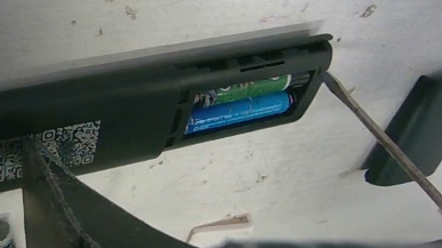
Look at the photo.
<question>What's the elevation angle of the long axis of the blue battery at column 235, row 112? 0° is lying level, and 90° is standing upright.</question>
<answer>1°</answer>
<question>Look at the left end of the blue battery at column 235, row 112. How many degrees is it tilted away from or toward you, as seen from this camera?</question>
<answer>toward by 39°</answer>
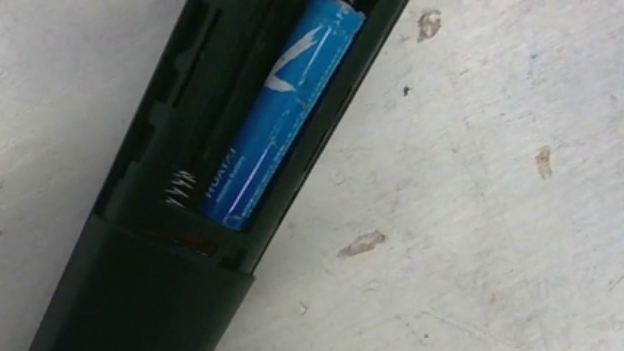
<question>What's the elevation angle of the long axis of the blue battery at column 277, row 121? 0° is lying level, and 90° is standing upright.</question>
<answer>2°</answer>
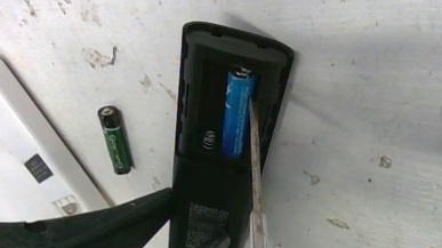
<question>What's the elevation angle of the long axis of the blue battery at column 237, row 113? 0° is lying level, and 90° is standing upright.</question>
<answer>5°</answer>
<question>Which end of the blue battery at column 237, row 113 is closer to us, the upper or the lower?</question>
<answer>upper</answer>
